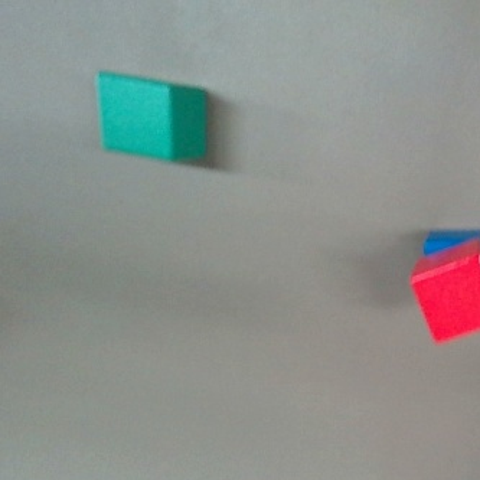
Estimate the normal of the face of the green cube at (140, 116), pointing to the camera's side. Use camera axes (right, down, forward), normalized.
(-0.32, 0.20, -0.93)
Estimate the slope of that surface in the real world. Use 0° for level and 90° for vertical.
4°
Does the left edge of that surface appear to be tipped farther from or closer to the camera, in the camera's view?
farther from the camera
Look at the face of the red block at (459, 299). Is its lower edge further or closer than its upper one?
further
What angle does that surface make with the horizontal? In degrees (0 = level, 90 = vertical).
3°
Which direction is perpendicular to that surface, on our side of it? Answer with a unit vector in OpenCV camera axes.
(-0.41, 0.23, -0.88)
